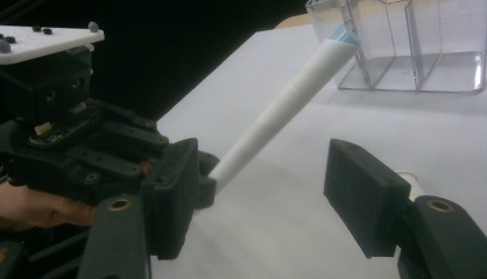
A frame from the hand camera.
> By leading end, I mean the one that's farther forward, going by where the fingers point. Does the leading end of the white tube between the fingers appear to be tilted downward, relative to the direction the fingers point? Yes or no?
Yes
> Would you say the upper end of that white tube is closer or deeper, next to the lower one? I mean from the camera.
Closer
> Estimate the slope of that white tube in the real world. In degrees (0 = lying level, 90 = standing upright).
29 deg
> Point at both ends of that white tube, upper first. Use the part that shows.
column 352, row 33 and column 210, row 186
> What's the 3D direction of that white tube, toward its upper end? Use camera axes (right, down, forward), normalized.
x=0.54, y=-0.61, z=-0.58
